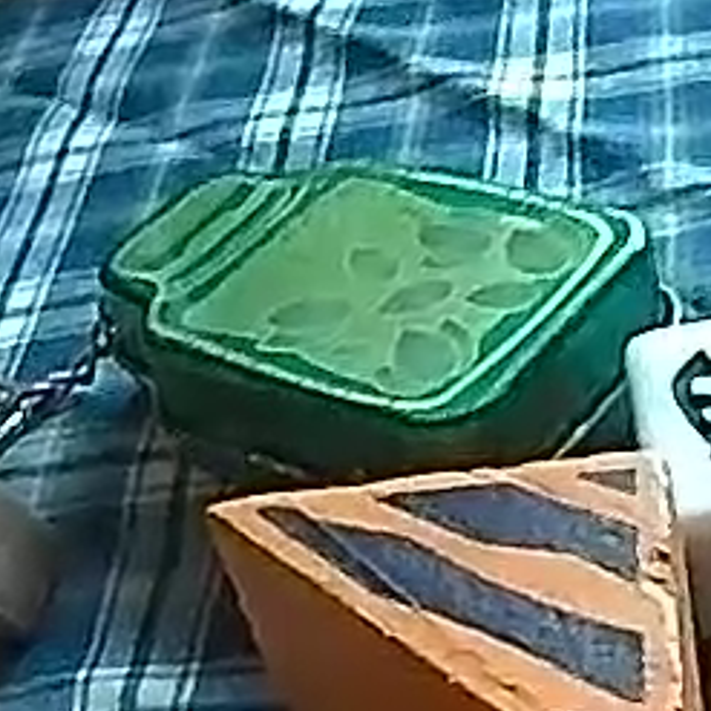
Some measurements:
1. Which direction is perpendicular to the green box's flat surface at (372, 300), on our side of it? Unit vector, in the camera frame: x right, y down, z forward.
x=-0.28, y=-0.75, z=-0.60
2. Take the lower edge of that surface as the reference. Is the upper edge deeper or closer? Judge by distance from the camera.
Deeper
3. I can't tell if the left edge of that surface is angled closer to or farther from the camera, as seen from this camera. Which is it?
Farther
